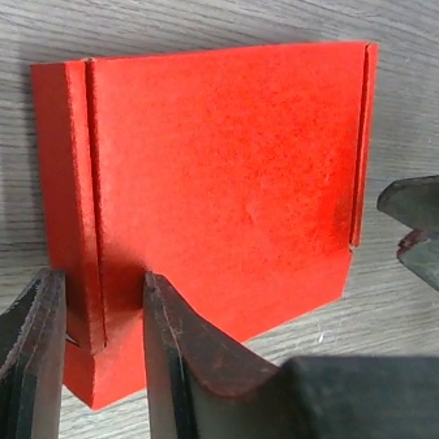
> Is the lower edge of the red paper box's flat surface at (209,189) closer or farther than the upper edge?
farther
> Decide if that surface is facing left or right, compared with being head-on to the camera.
right
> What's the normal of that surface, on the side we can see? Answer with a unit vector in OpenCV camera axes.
(0.71, 0.24, -0.67)
